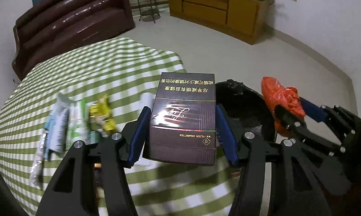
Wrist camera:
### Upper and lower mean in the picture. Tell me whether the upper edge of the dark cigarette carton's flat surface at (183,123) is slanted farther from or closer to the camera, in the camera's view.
Farther

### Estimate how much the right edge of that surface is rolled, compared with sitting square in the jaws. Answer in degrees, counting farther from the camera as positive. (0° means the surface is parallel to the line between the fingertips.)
-6

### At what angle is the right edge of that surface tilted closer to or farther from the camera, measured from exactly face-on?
6 deg closer

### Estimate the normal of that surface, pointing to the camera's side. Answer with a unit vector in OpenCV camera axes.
(-0.11, -0.42, -0.90)

